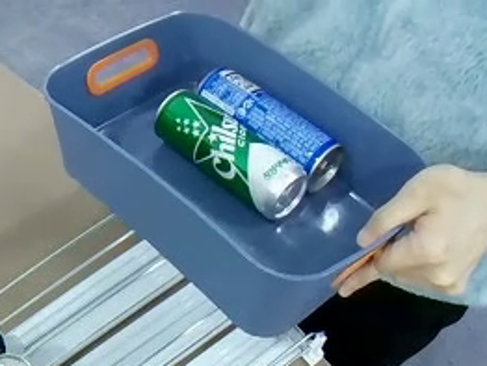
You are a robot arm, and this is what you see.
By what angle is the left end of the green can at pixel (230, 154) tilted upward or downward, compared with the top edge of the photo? 34° upward
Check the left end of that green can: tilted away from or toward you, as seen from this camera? away from me
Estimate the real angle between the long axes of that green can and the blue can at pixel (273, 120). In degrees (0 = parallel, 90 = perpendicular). 2°
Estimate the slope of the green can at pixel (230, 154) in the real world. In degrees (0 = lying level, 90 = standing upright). 3°
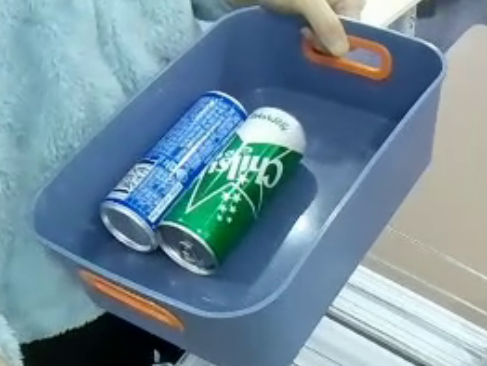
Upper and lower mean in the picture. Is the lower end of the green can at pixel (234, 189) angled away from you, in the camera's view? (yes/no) no
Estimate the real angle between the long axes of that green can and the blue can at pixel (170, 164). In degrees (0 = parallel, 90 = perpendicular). 1°
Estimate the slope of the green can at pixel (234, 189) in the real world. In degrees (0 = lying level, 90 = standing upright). 2°
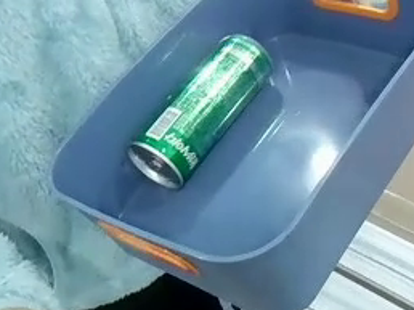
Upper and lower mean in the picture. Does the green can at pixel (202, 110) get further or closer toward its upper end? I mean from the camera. further
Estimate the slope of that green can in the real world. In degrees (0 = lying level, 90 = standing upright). 0°
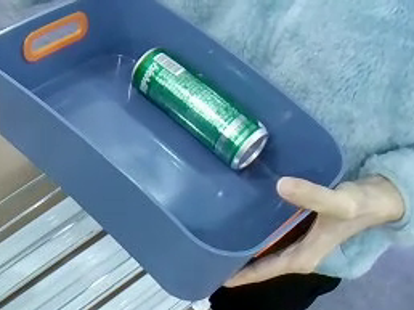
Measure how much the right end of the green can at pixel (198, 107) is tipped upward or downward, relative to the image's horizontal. 39° downward
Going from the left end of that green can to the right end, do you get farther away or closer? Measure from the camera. closer
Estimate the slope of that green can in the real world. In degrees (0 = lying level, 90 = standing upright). 2°
